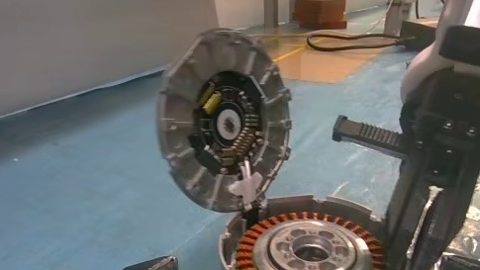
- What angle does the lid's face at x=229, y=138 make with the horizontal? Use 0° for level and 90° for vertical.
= 75 deg
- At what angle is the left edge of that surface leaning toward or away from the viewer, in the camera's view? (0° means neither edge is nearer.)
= toward by 27 deg
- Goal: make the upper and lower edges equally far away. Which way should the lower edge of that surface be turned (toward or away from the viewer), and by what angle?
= turn it toward the viewer by 2 deg
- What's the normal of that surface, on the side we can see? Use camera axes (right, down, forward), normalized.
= (0.48, 0.02, -0.88)
